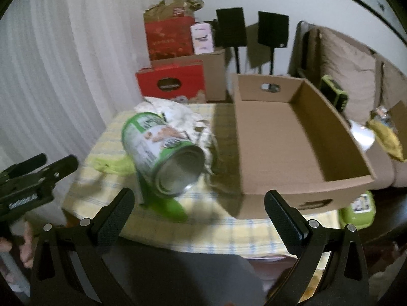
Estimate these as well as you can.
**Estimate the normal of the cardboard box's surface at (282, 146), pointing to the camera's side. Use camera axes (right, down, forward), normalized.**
[-0.10, -0.67, -0.73]

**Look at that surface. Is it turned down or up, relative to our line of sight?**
Up

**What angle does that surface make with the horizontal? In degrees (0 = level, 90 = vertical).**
1 deg

